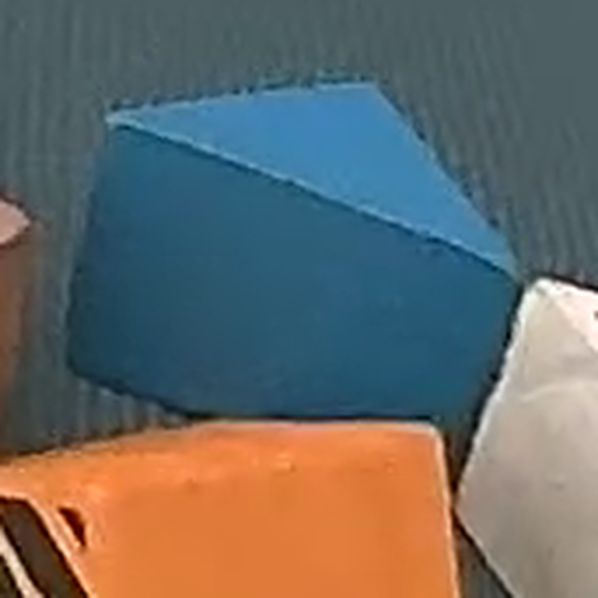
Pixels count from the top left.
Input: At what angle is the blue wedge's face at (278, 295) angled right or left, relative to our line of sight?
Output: 21 degrees left
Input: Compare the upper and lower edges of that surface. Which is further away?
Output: The lower edge
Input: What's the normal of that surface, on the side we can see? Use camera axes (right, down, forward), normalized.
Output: x=-0.29, y=0.54, z=-0.79
